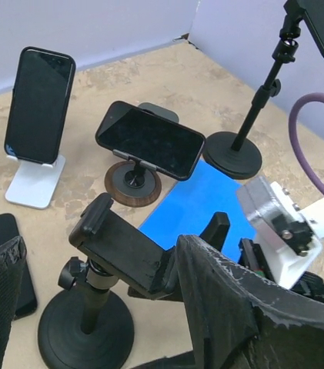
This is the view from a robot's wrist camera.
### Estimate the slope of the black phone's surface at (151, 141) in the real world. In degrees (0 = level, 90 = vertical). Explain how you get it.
Normal (right, down, forward): (0.04, -0.20, -0.98)
Up: (0.24, -0.62, -0.74)
Result: 30°

